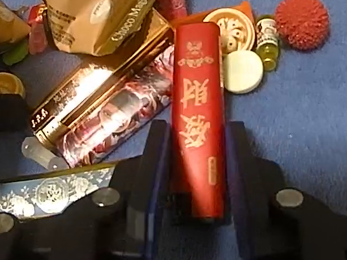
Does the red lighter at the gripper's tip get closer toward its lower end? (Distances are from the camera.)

yes

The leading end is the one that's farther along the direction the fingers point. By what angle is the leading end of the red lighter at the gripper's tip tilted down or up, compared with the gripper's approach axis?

up by 45°

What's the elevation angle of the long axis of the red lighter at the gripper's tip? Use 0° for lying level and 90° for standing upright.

11°

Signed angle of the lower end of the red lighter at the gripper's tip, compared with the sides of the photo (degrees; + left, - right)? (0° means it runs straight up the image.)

-3

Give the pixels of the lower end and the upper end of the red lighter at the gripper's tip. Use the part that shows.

column 205, row 220 and column 194, row 23

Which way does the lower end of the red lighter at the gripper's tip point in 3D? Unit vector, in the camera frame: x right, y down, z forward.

x=0.02, y=0.97, z=-0.25

